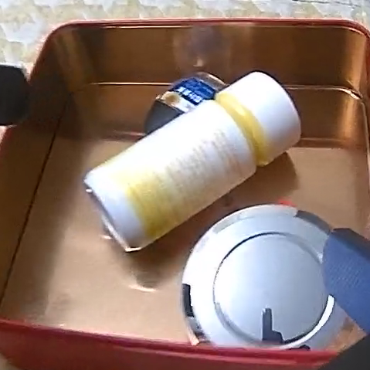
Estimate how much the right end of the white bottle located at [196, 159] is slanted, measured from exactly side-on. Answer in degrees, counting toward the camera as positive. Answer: -19
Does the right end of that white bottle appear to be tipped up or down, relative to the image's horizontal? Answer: Up.
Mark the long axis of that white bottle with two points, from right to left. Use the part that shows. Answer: [289, 96] and [101, 221]
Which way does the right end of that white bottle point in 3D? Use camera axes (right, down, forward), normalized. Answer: [0.80, -0.54, 0.28]
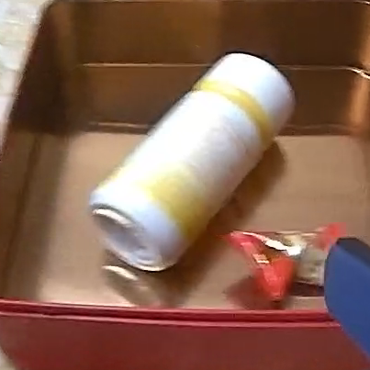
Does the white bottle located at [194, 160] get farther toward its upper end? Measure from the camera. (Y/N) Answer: Y
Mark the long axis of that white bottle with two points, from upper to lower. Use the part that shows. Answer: [270, 64] and [116, 256]
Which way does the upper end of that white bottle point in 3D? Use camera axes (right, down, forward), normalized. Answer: [0.55, -0.69, 0.47]
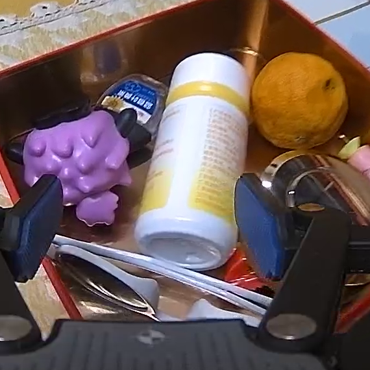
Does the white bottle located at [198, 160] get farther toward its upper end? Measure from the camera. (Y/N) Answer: Y
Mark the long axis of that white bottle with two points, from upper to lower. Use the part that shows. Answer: [216, 53] and [178, 266]
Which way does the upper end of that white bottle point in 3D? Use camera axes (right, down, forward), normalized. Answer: [0.16, -0.84, 0.52]
